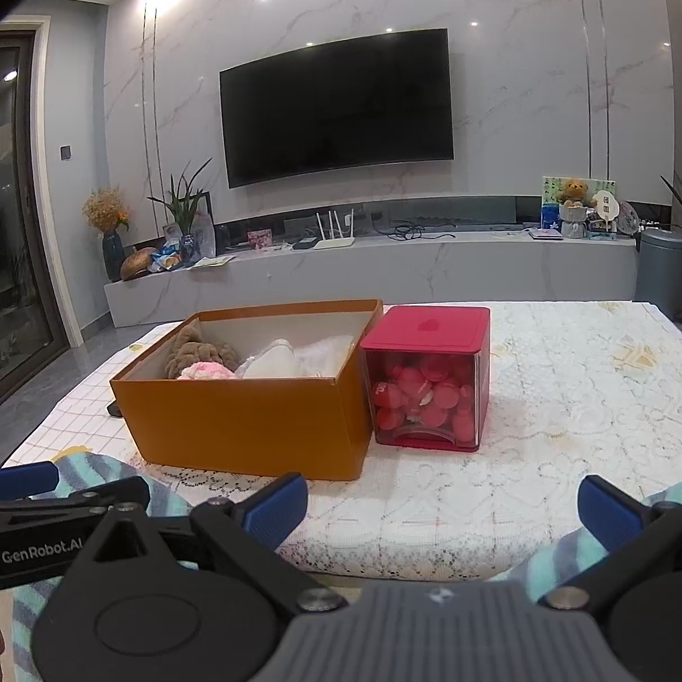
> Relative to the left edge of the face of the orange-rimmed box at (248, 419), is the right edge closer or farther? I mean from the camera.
closer
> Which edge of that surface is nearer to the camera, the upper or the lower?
upper
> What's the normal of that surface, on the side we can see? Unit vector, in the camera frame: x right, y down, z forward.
(-0.25, 0.43, -0.87)
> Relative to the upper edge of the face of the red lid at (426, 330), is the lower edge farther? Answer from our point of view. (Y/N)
N
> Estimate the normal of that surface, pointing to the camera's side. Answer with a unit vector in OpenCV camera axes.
(-0.15, -0.90, -0.40)
